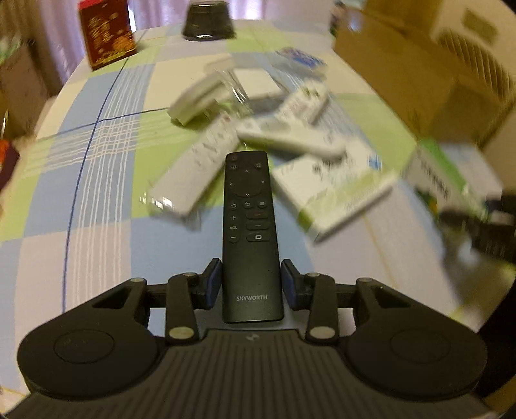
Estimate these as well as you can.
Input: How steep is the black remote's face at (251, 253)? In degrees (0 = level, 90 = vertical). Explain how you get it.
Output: Normal (right, down, forward): x=0.01, y=-0.56, z=-0.83
Up: x=0.09, y=-0.51, z=-0.85
Result: 6 degrees
